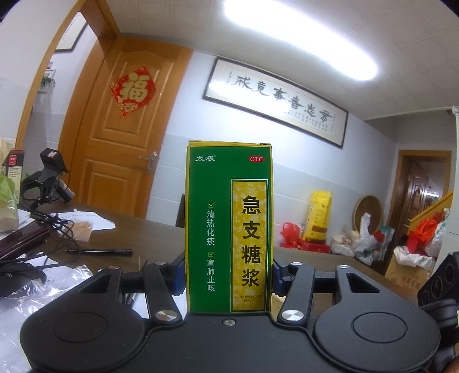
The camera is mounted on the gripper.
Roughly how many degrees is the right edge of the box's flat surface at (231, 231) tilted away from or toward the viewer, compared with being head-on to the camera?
Toward by 1 deg
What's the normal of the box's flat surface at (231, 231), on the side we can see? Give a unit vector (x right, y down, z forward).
[-0.02, -0.13, -0.99]
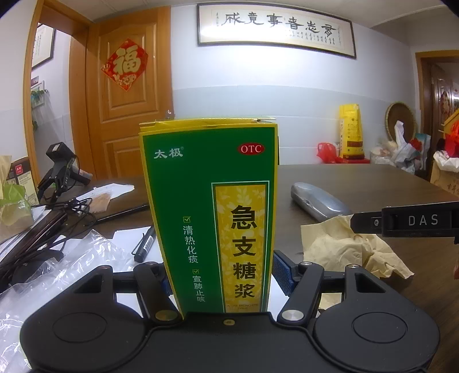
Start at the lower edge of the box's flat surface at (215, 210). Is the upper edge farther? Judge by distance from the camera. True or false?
False
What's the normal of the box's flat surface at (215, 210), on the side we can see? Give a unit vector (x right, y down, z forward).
[0.01, 0.34, -0.94]
